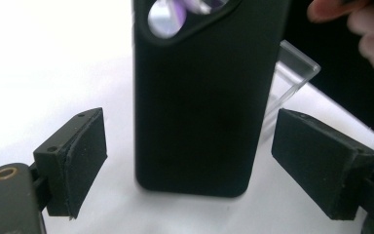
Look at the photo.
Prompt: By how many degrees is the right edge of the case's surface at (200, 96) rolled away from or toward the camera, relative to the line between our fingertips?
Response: toward the camera by 2 degrees

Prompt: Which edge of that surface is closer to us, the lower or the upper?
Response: the upper edge

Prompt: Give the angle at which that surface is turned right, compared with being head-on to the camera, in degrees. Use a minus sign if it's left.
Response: 6

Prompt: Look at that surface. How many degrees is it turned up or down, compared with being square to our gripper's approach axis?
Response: down by 1 degree

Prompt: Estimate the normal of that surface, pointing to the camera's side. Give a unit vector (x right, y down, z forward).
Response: x=0.04, y=0.32, z=-0.95

